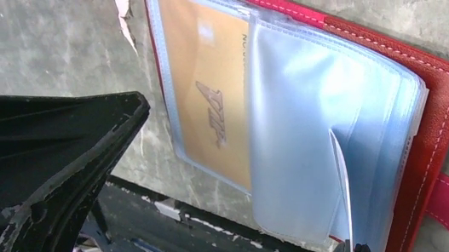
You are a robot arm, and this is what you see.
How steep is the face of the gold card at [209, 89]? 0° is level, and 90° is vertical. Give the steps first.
Normal (right, down, forward): x=-0.71, y=0.38, z=-0.59
Up: x=-0.73, y=0.36, z=-0.58
Result: 2°
